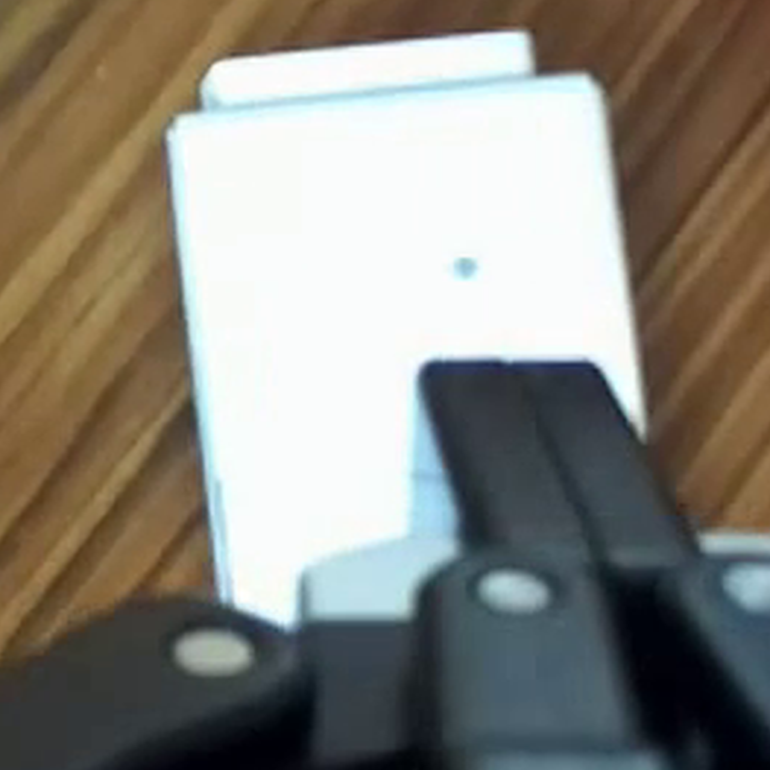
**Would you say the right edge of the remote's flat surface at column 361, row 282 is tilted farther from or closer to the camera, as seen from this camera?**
farther

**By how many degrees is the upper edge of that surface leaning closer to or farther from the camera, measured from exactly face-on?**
farther by 6 degrees

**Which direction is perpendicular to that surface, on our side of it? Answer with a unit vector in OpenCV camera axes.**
x=0.16, y=-0.06, z=-0.98

